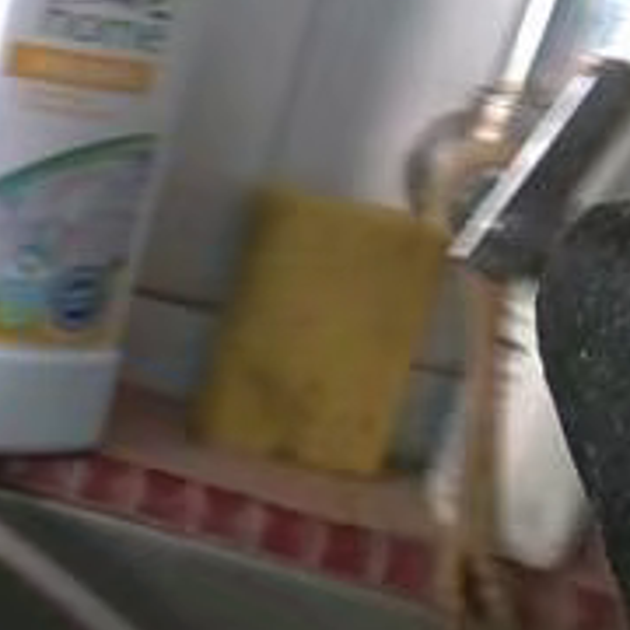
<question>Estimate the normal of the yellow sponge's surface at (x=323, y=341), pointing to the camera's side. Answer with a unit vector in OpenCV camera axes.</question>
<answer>(0.11, 0.28, -0.96)</answer>
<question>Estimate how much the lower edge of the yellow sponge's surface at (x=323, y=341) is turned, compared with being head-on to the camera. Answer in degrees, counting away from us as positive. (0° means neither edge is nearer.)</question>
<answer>17</answer>
